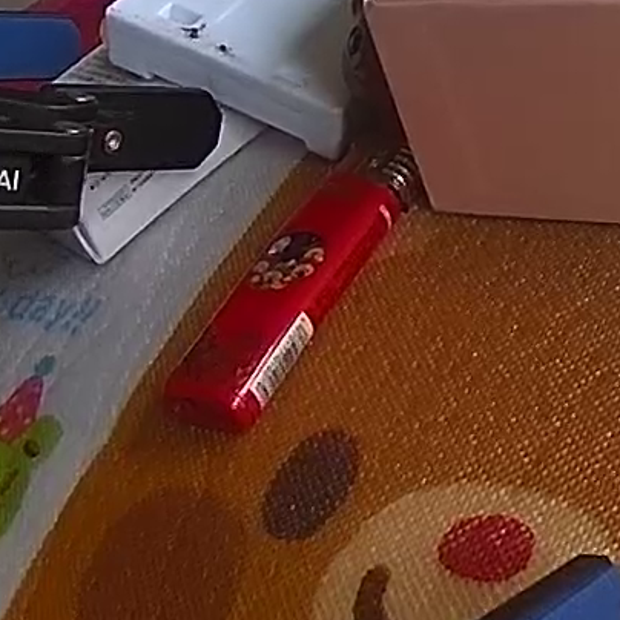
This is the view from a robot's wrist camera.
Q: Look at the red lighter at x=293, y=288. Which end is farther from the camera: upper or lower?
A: Upper
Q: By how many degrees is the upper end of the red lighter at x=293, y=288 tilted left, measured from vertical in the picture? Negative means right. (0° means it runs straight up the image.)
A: -38
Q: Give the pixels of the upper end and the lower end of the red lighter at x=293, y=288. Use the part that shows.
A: x=406, y=153 and x=188, y=428
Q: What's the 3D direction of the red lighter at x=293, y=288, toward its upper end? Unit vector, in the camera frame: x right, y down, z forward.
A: x=0.56, y=-0.67, z=0.48
